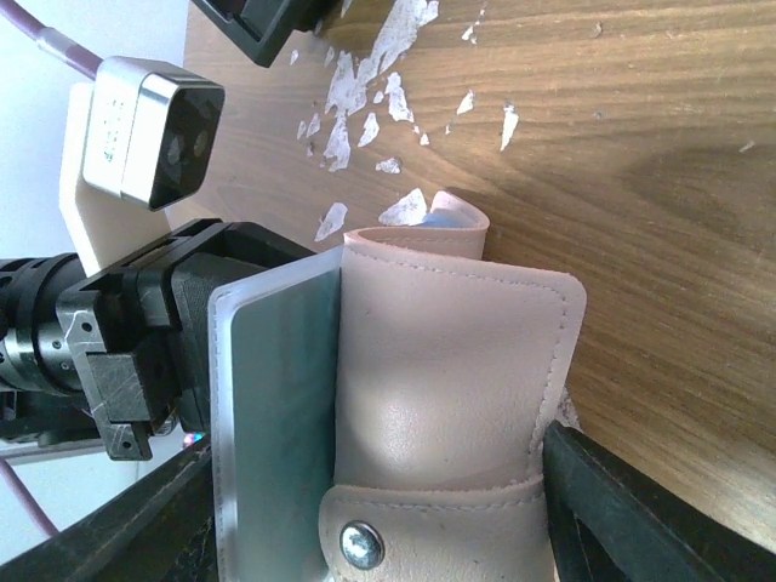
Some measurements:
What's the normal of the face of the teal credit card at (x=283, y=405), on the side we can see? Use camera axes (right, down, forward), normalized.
[0.86, 0.17, -0.48]

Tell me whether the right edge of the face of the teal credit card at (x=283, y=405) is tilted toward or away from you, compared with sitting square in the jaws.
away

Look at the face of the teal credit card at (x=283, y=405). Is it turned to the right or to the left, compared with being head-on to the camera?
right

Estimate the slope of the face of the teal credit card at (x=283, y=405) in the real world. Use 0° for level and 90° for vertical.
65°

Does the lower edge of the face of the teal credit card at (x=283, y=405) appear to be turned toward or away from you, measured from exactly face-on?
away

